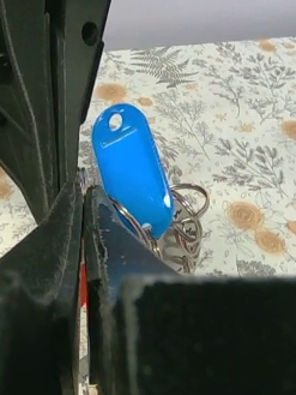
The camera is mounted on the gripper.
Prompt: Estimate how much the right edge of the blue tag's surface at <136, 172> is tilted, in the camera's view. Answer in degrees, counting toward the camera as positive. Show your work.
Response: Normal (right, down, forward): (-0.20, -0.06, -0.98)
Result: 13

